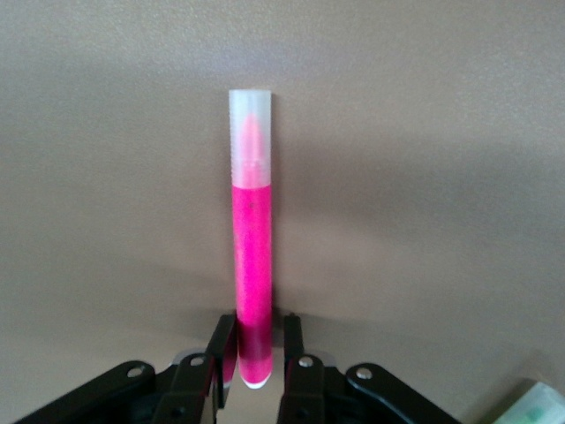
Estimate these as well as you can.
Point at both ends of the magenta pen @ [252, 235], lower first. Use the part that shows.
[256, 388] and [248, 90]
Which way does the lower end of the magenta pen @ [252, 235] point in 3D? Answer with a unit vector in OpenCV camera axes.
[0.00, 0.97, 0.24]
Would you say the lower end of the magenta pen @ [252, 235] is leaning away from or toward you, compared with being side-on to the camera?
away from me
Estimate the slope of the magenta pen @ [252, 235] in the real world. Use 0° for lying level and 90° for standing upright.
4 deg
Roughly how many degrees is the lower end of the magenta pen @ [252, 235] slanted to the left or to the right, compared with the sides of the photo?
2 deg to the right
